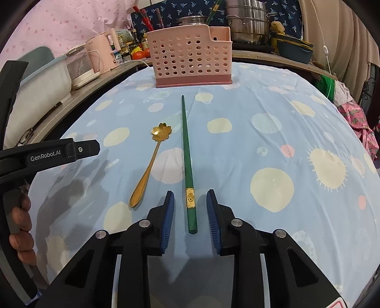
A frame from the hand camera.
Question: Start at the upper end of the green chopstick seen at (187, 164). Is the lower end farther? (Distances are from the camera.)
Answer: no

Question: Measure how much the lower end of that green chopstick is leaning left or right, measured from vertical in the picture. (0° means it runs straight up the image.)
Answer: right by 5 degrees

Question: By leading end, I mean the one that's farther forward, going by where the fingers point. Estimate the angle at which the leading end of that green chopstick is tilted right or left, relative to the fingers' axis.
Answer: left by 5 degrees

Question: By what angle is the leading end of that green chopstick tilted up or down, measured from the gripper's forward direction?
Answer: up by 32 degrees

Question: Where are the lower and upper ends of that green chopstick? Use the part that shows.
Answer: (193, 233) and (182, 95)

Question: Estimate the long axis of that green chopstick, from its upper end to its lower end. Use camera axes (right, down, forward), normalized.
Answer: (0.07, 0.70, -0.71)

